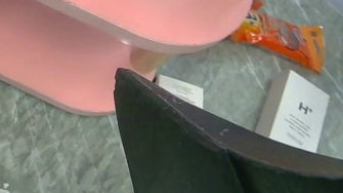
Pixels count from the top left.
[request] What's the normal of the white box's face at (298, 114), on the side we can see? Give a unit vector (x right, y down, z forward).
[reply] x=0.51, y=-0.36, z=-0.78
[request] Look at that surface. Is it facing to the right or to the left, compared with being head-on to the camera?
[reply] To the right
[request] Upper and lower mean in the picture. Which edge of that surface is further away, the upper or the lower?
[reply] The upper edge
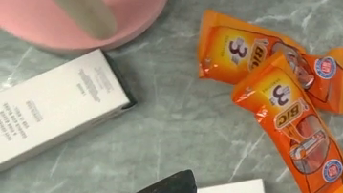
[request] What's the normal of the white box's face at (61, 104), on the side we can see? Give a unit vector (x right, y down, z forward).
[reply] x=-0.11, y=-0.17, z=-0.98
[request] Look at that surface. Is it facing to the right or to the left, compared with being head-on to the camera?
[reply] To the left
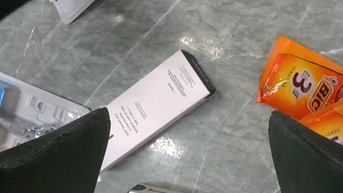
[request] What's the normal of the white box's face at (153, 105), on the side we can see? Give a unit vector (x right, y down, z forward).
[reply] x=-0.34, y=-0.02, z=-0.94
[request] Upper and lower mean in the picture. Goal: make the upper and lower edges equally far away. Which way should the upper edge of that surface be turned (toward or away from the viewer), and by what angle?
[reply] 0 deg
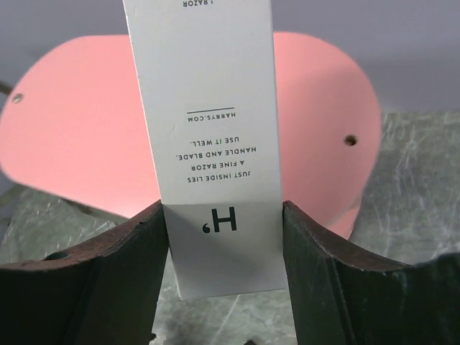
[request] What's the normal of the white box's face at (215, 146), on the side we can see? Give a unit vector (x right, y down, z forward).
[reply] x=0.01, y=0.27, z=-0.96
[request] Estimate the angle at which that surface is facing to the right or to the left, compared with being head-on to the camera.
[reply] To the left by 3 deg
